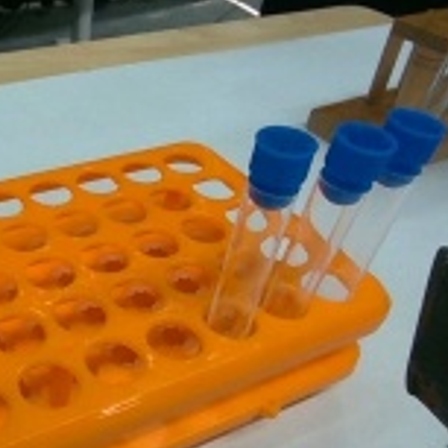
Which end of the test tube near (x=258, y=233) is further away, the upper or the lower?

lower

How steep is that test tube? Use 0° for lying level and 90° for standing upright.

88 degrees

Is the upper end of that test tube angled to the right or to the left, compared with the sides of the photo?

right

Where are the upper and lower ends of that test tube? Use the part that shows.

(x=292, y=127) and (x=225, y=334)

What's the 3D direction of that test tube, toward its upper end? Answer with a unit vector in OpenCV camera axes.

[0.21, -0.78, -0.59]

